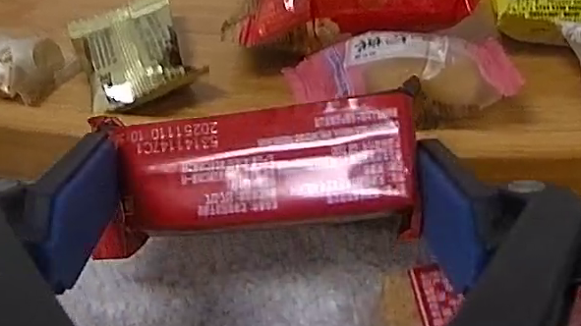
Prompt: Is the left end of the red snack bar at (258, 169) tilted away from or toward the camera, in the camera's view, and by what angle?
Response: 8° away from the camera

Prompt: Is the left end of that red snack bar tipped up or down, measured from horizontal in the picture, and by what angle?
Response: 7° down

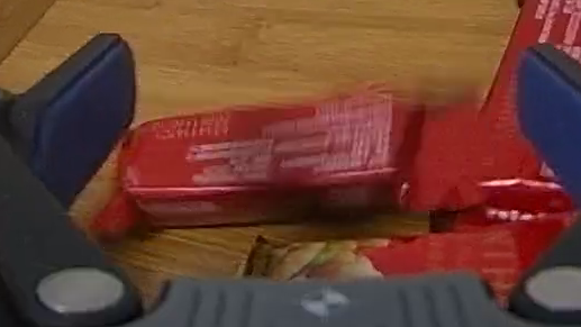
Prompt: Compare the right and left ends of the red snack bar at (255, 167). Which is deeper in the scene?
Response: the left end

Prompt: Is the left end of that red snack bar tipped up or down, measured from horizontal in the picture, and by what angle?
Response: 8° down

